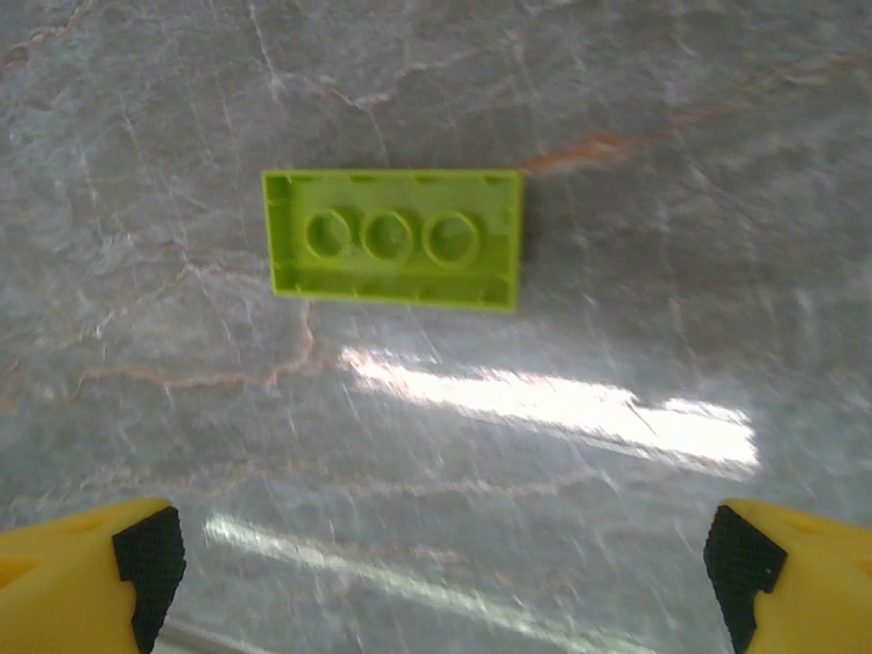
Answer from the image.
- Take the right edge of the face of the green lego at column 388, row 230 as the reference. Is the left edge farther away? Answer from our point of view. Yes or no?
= yes
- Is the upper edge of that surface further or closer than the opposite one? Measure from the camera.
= closer
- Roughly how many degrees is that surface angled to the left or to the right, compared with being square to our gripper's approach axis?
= 16 degrees to the left
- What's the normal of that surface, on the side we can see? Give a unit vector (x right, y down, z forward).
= x=-0.29, y=0.31, z=-0.91
